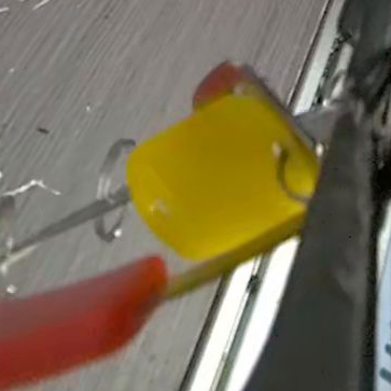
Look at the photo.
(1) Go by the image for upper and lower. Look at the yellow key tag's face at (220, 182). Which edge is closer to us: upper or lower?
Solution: upper
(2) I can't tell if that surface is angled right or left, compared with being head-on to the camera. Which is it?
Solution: left
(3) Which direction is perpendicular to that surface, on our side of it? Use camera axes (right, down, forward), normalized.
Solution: [-0.63, 0.32, -0.71]
